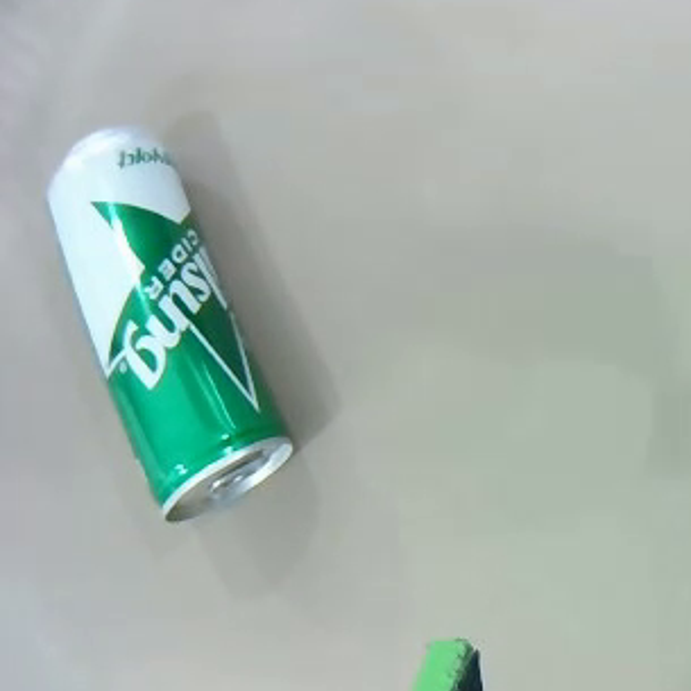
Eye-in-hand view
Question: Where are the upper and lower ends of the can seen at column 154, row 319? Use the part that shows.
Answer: column 89, row 135 and column 236, row 496

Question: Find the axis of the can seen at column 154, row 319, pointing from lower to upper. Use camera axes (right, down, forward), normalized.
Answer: (-0.46, -0.85, 0.25)

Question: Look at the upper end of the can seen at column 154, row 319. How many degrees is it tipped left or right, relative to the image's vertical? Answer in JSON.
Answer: {"direction": "left", "degrees": 22}

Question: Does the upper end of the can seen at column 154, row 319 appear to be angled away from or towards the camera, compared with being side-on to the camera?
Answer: away

